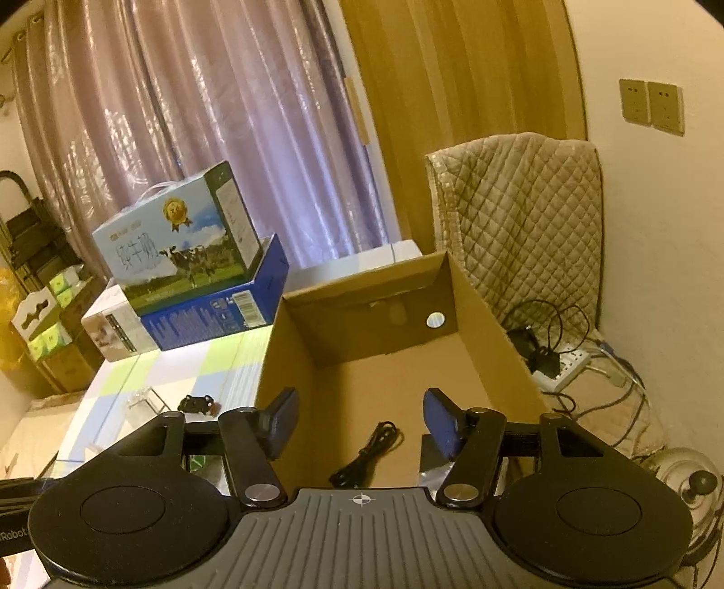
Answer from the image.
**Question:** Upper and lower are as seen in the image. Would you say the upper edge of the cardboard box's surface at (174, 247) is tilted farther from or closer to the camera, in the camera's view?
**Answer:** closer

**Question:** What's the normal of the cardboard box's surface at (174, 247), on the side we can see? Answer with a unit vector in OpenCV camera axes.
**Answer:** x=0.06, y=0.52, z=-0.85

